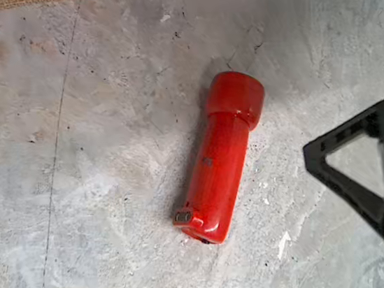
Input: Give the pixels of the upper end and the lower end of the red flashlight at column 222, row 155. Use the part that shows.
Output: column 241, row 73 and column 202, row 241
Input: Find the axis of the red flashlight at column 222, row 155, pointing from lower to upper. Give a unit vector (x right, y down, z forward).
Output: (0.26, -0.92, 0.31)
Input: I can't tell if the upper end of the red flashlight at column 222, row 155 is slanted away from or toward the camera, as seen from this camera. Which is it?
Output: away from the camera
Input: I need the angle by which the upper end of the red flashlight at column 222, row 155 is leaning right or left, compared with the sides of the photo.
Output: 13 degrees right
